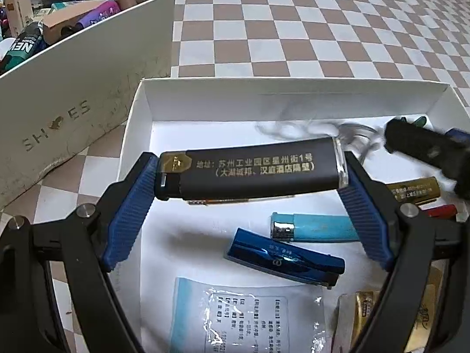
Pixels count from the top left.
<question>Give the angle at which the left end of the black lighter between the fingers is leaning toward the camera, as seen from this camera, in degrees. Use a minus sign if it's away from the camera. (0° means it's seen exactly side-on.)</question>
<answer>-6</answer>
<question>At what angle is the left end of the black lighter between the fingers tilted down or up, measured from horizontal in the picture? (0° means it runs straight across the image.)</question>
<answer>5° down</answer>
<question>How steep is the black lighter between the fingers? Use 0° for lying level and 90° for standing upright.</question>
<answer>14°</answer>
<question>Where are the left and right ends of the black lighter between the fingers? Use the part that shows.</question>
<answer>154,179 and 345,161</answer>
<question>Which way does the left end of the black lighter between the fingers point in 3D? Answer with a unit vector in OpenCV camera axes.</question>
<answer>(-0.98, 0.08, 0.15)</answer>
